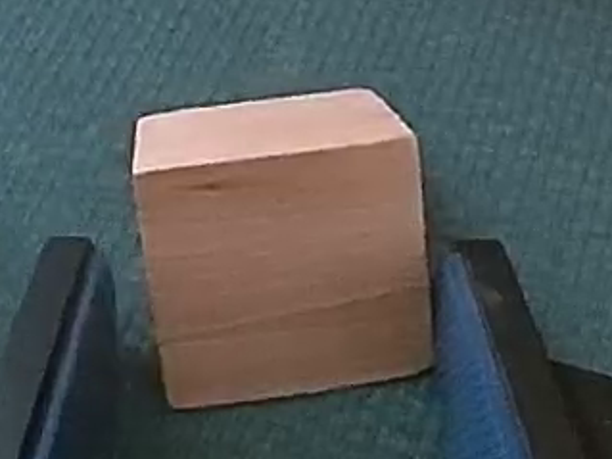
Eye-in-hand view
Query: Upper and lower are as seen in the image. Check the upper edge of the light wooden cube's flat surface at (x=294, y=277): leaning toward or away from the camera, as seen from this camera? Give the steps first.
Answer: Normal (right, down, forward): [0.09, 0.29, -0.95]
Result: Toward.
